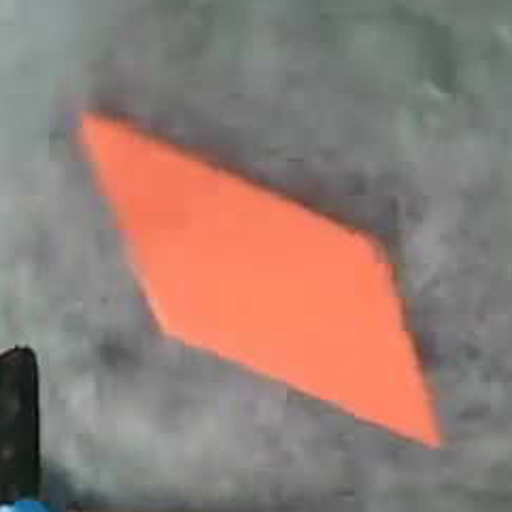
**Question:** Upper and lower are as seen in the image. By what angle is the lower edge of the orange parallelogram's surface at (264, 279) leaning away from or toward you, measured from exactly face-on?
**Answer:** Away by 21°

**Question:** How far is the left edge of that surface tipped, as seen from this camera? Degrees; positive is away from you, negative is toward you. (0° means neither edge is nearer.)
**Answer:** -8

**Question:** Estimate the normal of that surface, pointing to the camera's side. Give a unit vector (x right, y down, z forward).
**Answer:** (0.12, 0.34, -0.93)

